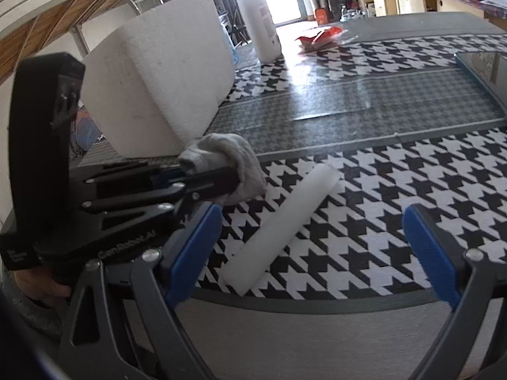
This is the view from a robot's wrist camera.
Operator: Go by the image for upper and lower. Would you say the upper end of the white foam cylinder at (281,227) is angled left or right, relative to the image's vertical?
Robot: Right
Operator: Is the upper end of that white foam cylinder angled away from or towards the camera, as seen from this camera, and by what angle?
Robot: Away by 11°
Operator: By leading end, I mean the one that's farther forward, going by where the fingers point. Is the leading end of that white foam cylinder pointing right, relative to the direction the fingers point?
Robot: Yes
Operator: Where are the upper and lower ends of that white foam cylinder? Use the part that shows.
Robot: (331,165) and (229,287)
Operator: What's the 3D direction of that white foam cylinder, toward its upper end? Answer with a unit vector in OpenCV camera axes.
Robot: [0.67, -0.72, 0.21]
